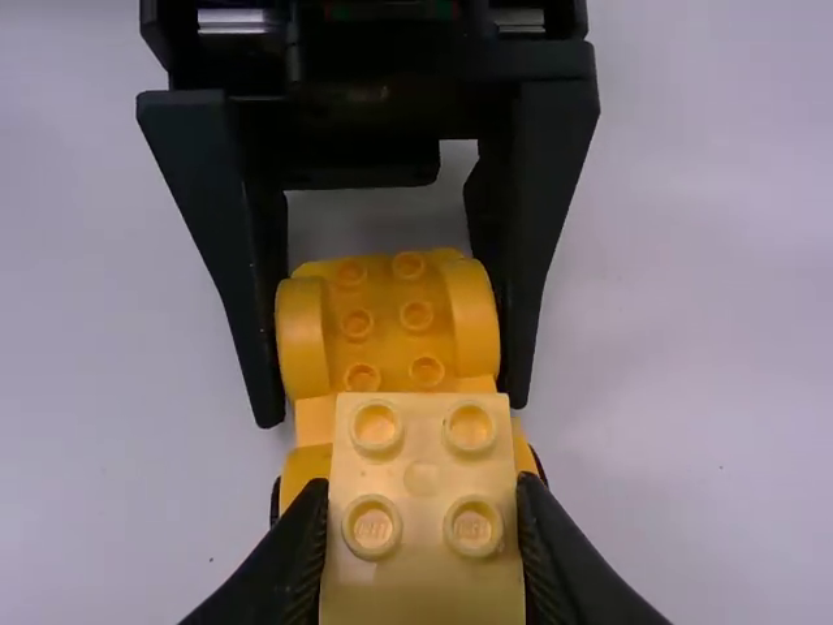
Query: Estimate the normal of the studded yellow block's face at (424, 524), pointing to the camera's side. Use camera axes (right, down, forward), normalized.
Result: x=0.03, y=-0.47, z=-0.88
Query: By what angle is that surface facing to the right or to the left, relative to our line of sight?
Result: to the right by 3 deg
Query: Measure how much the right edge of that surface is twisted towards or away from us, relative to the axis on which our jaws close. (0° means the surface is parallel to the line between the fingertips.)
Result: away from us by 3 deg
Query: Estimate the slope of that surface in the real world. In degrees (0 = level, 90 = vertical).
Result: 2 deg
